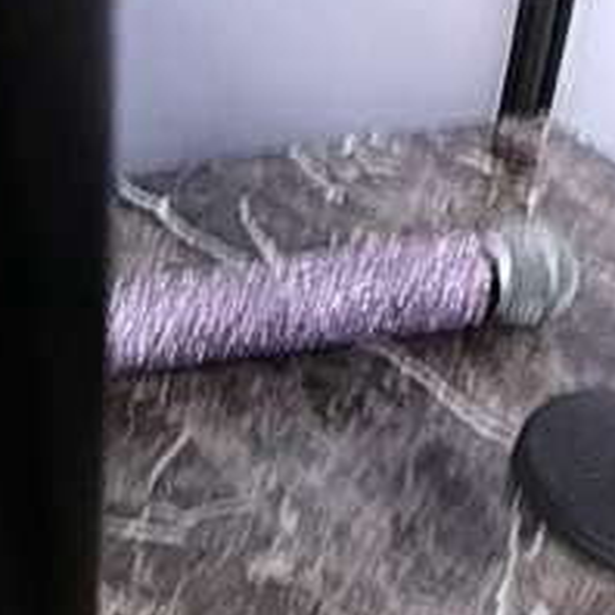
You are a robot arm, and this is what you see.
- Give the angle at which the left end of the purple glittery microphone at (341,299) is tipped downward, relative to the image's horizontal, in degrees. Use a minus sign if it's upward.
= 8
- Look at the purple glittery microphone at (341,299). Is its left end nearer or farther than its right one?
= Nearer.
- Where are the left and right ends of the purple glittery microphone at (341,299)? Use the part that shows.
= (106,334) and (577,269)
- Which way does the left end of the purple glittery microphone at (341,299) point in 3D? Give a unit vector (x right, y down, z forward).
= x=-0.91, y=0.14, z=-0.38
